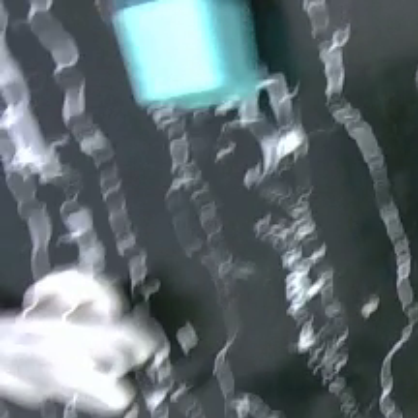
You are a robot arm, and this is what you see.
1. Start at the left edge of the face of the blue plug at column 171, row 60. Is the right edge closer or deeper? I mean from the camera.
Closer
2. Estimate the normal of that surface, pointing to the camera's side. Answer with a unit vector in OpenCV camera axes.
x=-0.67, y=0.08, z=-0.74
